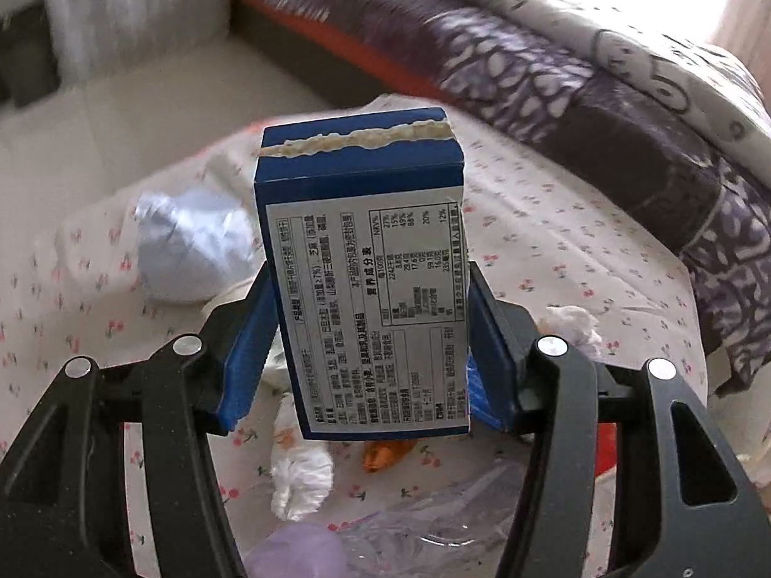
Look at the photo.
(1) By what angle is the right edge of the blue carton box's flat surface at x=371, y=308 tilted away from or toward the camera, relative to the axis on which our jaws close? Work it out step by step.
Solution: Normal (right, down, forward): [-0.01, 0.39, -0.92]
Line between the fingertips: [1.00, 0.00, 0.05]
Result: 3° toward.
